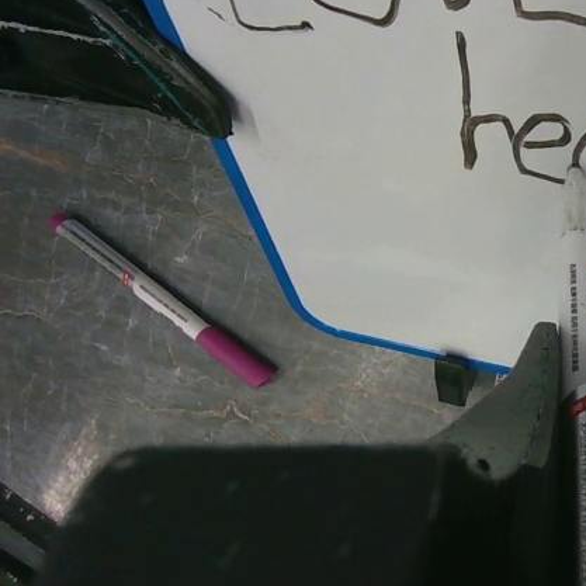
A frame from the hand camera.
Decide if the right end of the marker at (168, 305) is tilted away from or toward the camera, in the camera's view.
toward
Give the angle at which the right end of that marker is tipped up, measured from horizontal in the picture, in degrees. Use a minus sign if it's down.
-38
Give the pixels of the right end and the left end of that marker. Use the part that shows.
(266, 381) and (53, 216)
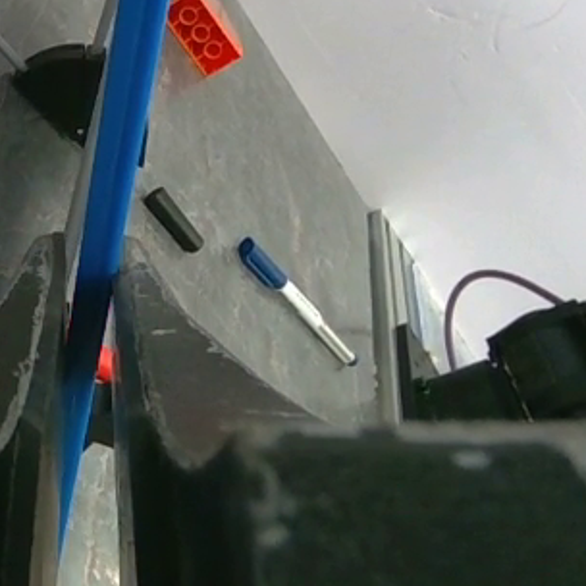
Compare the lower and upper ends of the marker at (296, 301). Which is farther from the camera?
lower
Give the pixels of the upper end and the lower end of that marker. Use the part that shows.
(241, 242) and (354, 364)
